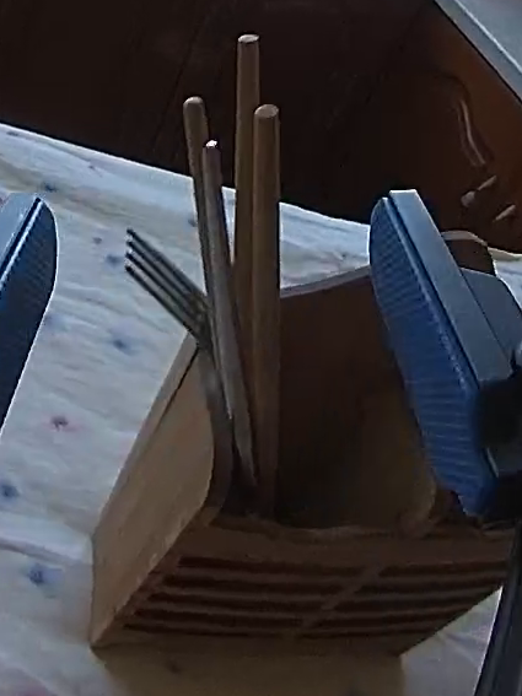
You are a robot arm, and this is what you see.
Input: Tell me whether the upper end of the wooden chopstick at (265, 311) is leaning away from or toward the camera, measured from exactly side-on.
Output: toward
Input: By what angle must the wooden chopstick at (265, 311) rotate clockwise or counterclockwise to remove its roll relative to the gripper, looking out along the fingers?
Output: turn it clockwise by 4°
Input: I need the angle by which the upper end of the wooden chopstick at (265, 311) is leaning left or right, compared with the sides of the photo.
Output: left by 1°
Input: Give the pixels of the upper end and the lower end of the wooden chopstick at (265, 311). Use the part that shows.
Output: (261, 104) and (265, 516)
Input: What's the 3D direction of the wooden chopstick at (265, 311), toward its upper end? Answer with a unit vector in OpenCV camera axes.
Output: (-0.01, -0.70, -0.71)
